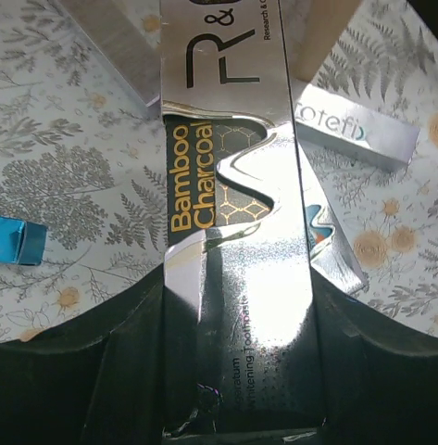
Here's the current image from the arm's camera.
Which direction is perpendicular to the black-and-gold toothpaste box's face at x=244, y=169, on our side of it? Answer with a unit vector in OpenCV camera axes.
x=-0.09, y=-0.29, z=-0.95
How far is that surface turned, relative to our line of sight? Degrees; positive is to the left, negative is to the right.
1
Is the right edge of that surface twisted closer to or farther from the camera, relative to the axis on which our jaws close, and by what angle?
1° closer to the camera
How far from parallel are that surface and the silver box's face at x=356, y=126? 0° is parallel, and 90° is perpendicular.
14°
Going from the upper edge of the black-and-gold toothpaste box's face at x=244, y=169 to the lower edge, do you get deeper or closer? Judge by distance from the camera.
closer
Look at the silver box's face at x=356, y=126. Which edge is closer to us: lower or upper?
the lower edge
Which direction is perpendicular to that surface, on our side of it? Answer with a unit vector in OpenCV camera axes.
x=0.05, y=-0.10, z=-0.99
